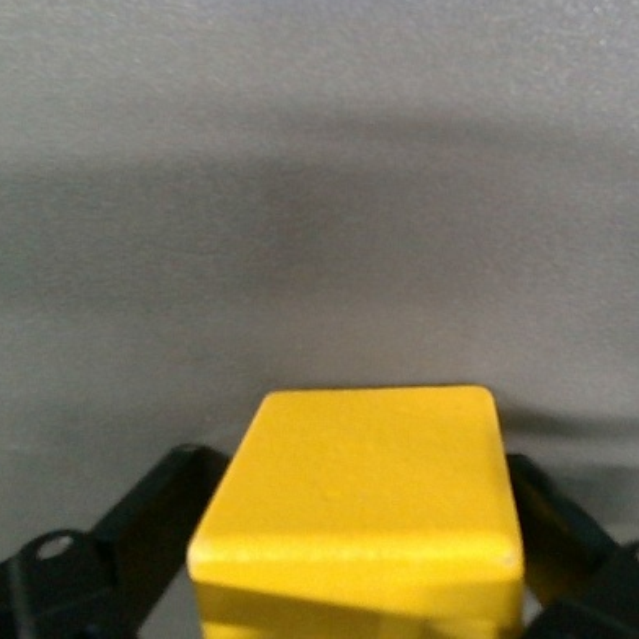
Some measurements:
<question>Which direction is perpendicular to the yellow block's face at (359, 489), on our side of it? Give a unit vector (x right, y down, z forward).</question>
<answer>[-0.08, -0.92, -0.39]</answer>
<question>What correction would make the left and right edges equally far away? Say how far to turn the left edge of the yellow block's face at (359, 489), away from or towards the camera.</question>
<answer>Turn it 6° towards the camera</answer>
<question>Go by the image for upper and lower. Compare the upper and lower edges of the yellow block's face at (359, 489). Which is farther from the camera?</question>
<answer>Upper</answer>
